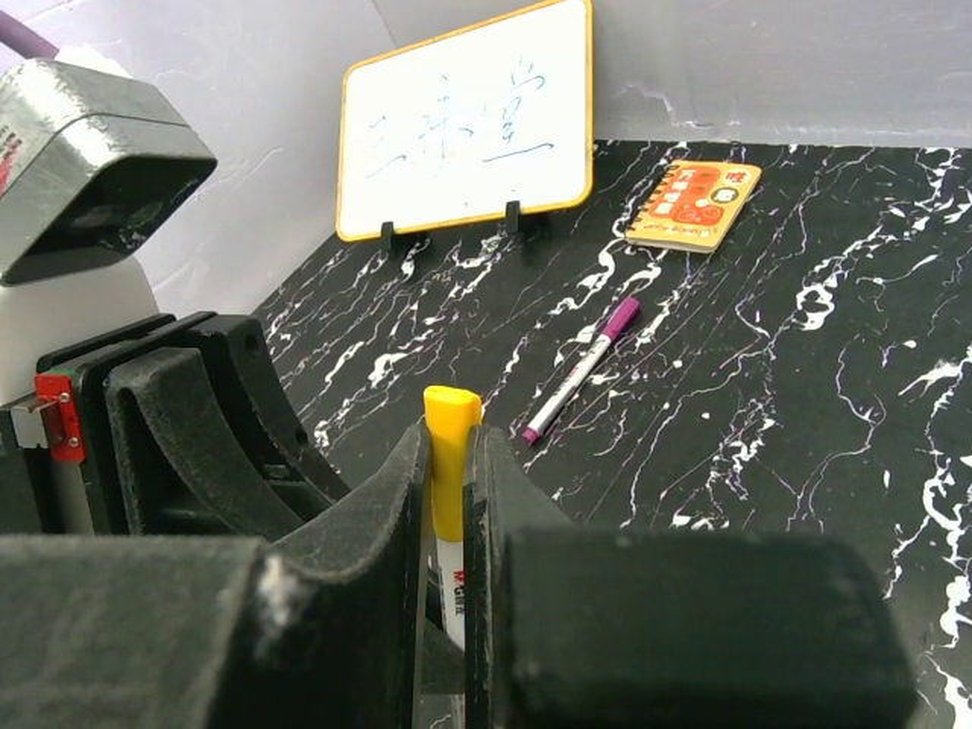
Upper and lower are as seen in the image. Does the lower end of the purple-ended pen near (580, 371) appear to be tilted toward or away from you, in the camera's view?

Toward

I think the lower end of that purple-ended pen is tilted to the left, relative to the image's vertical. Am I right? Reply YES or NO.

YES

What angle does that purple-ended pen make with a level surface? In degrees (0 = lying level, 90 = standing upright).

0°

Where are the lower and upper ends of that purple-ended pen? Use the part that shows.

(526, 441) and (636, 299)

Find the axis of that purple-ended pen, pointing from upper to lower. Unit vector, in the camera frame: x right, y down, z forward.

x=-0.61, y=0.72, z=-0.32

